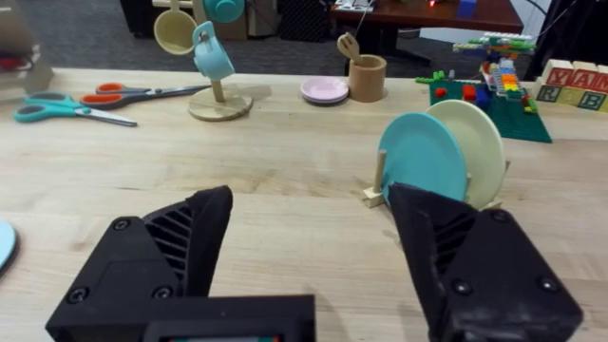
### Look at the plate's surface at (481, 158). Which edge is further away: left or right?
The left edge

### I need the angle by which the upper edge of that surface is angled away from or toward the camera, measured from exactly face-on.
5° toward the camera

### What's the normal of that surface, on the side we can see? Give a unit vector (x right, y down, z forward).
x=-0.90, y=0.08, z=-0.42

